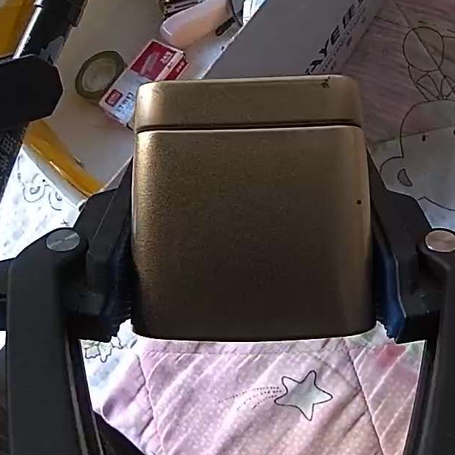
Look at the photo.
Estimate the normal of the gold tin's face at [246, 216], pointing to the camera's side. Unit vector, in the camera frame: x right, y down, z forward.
(-0.09, -0.04, -1.00)
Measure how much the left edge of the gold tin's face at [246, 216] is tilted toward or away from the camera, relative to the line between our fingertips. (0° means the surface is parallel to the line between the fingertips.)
2 degrees away
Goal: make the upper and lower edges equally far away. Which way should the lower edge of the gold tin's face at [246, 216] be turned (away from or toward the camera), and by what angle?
turn it 4 degrees away from the camera
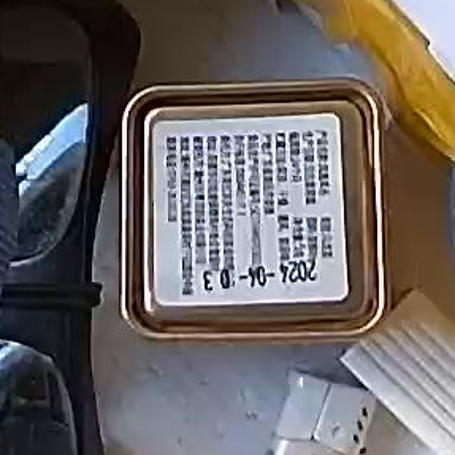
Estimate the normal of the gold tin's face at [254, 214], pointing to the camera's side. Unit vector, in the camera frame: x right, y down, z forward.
(-0.14, -0.04, -0.99)
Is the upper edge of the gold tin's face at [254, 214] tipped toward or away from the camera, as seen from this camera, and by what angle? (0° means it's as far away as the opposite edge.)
3 degrees away
